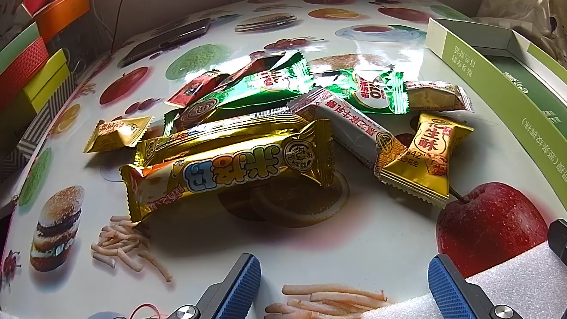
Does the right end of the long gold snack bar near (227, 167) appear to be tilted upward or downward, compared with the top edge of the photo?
Up

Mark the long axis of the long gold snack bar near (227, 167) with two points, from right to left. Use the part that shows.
(333, 145) and (124, 194)

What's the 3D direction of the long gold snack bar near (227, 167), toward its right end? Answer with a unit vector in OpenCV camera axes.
x=0.98, y=-0.19, z=-0.02

